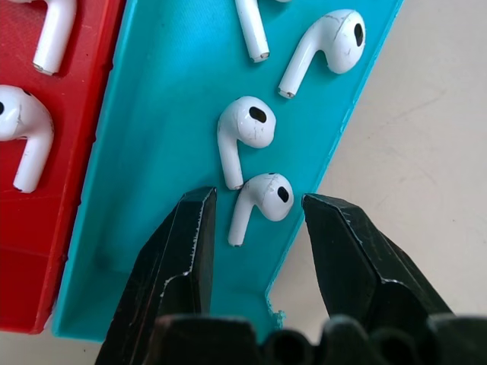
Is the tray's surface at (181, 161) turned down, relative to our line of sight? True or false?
true
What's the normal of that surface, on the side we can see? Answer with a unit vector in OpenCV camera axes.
[0.23, 0.30, -0.92]
